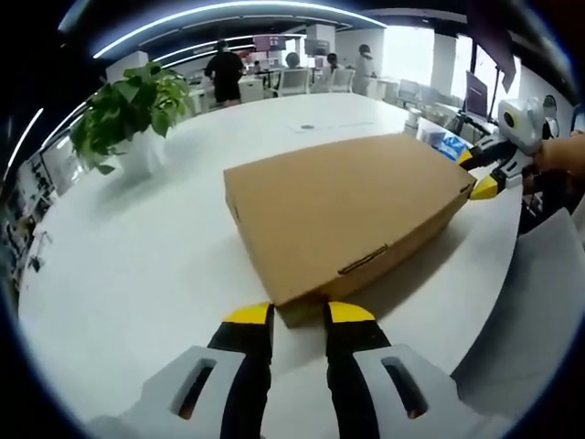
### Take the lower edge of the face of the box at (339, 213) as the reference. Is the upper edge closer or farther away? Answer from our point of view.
farther away

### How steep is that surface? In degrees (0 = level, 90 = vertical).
2 degrees

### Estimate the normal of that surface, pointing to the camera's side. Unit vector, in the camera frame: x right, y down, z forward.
x=-0.04, y=-0.67, z=-0.74

